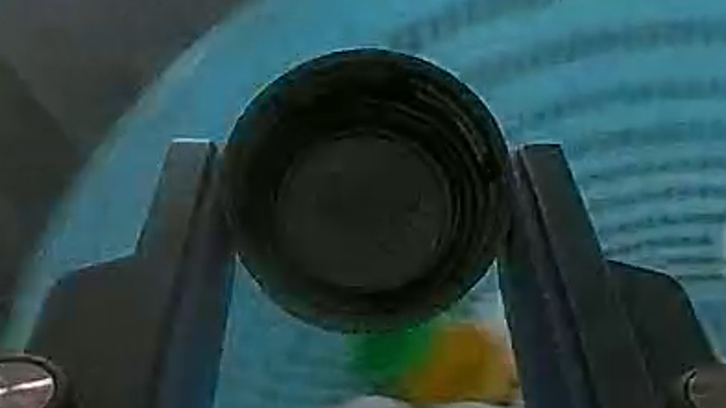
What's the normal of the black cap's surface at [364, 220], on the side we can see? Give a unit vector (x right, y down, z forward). (-0.14, -0.05, -0.99)
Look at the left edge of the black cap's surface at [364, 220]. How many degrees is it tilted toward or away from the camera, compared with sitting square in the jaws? 9 deg away from the camera
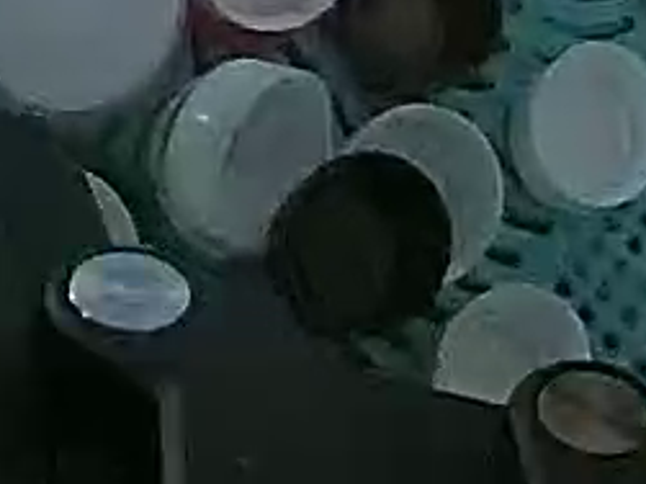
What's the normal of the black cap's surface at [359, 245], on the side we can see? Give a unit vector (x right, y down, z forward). (0.30, -0.05, -0.95)
